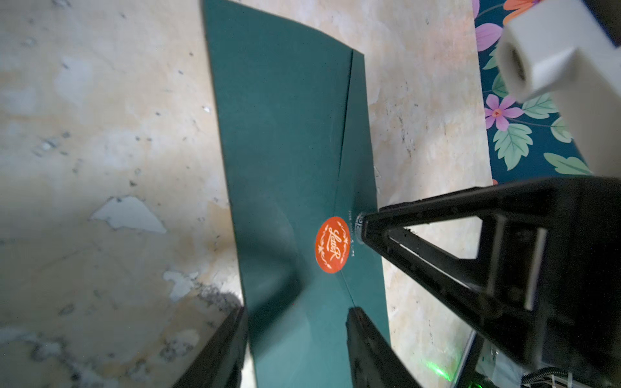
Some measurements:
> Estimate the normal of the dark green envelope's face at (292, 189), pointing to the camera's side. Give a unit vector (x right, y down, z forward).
[0.63, -0.02, -0.78]
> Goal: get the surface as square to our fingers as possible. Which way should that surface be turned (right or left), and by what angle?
turn it left by 40 deg
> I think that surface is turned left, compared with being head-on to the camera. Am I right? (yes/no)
no
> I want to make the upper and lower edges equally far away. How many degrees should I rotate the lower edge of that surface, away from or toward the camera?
turn it away from the camera by 2 deg
